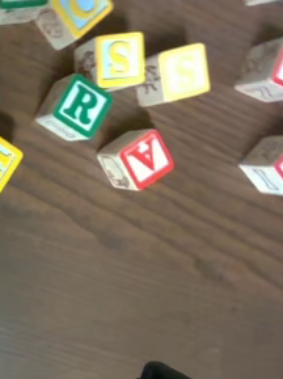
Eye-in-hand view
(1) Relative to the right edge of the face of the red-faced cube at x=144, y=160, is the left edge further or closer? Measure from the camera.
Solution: closer
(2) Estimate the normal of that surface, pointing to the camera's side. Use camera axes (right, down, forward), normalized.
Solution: [0.54, 0.09, -0.84]
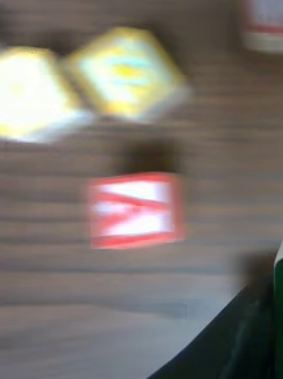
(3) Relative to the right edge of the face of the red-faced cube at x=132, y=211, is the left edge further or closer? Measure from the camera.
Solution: further
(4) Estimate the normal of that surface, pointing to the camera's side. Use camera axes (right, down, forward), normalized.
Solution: [-0.21, 0.04, -0.98]
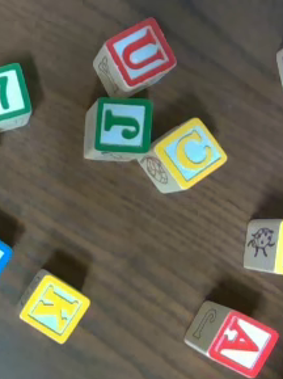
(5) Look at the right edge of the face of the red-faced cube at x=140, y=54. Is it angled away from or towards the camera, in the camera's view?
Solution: away from the camera
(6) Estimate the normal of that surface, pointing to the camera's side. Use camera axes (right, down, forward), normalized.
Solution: [0.31, -0.06, -0.95]
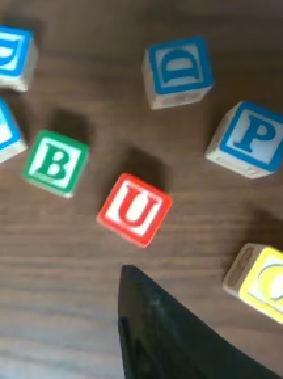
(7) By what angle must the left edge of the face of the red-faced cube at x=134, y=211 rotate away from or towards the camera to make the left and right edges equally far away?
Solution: turn it 4 degrees away from the camera
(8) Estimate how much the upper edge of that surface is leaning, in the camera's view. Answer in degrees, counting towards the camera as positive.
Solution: -1
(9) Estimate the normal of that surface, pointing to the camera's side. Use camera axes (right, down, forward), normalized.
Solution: [0.08, -0.07, -0.99]
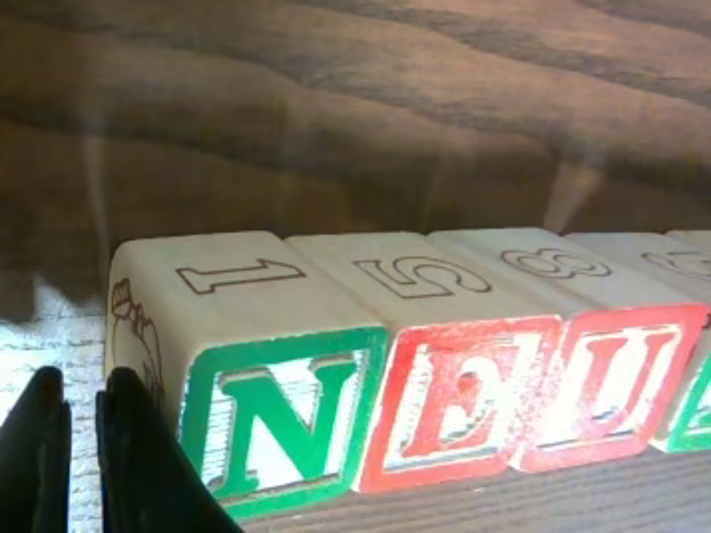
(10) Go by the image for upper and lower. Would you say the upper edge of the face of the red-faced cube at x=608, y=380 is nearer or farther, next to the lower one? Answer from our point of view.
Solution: nearer
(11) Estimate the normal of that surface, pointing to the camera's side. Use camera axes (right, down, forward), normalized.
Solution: [0.59, 0.42, -0.69]
